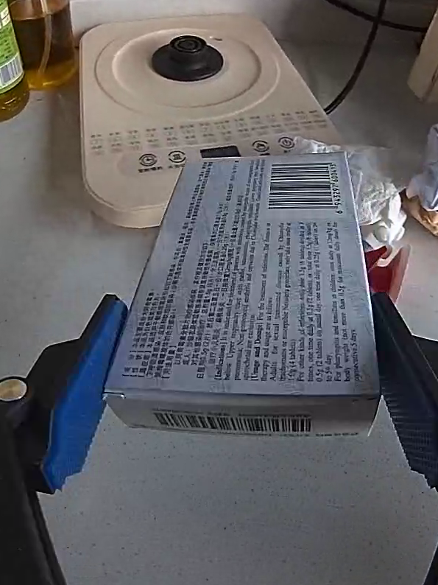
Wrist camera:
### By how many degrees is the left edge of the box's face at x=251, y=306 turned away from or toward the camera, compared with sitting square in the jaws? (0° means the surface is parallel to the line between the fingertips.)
away by 7°

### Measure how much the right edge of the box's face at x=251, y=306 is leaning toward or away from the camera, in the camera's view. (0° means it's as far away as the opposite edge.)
toward by 8°

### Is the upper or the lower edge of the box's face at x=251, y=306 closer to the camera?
lower

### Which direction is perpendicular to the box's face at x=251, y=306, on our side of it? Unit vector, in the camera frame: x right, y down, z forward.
x=-0.15, y=-0.65, z=-0.74

